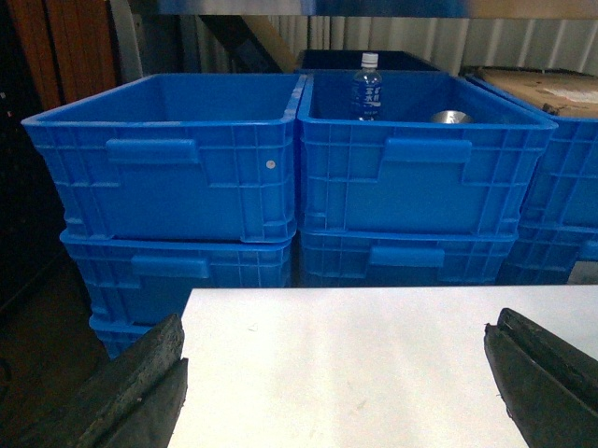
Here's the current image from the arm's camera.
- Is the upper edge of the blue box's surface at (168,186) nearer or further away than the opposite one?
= Nearer.
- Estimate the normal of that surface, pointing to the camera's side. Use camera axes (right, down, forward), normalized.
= x=-0.06, y=0.53, z=-0.85
